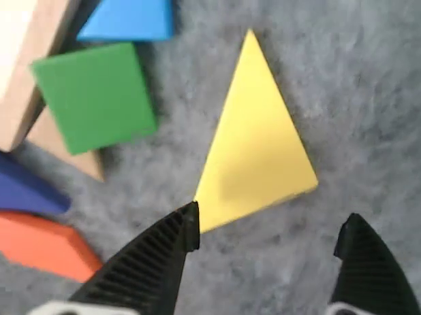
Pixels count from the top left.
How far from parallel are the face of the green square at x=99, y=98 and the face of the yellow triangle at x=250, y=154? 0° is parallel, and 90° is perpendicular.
14 degrees
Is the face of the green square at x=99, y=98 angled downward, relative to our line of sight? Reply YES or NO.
YES
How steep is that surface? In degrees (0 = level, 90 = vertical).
14 degrees
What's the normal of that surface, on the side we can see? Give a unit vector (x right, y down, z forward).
(0.19, 0.35, -0.92)
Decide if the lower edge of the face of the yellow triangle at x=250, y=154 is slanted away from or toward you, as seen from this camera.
Away from me
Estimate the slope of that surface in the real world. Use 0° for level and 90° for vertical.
1 degree
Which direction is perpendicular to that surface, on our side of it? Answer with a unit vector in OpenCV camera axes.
(-0.04, 0.42, -0.90)
